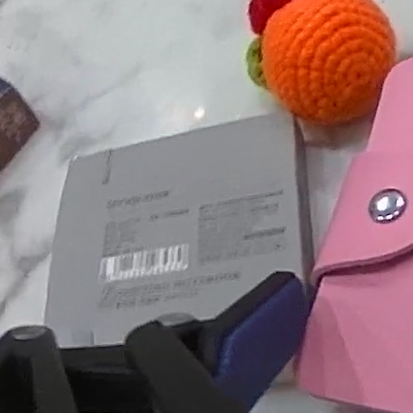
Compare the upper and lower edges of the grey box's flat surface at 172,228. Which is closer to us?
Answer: lower
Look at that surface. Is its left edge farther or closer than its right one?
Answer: farther
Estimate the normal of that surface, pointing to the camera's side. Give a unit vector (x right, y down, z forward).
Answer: [-0.38, -0.53, -0.76]
